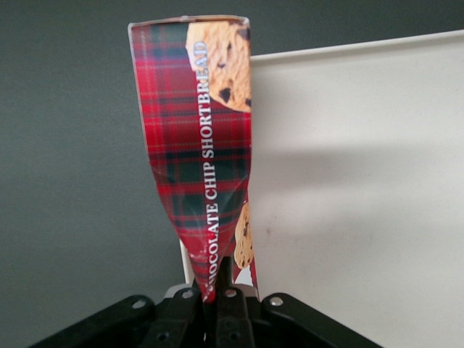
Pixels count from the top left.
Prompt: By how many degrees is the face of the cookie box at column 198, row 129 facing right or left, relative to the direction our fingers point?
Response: right by 1 degree

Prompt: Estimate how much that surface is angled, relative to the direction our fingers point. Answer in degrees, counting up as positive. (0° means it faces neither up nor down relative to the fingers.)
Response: -5

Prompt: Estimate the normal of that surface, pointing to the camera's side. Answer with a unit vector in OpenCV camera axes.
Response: [0.02, 0.24, -0.97]

